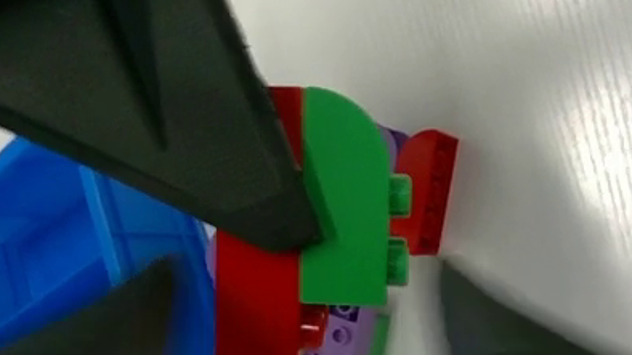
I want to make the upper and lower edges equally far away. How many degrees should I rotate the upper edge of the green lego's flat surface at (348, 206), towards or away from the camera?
Turn it away from the camera by 3 degrees.
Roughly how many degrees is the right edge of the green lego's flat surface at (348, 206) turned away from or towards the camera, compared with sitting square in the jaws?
0 degrees.
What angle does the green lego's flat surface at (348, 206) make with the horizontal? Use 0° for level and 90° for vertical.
31 degrees.
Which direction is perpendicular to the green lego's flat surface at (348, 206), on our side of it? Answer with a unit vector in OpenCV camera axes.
x=-0.03, y=0.01, z=-1.00
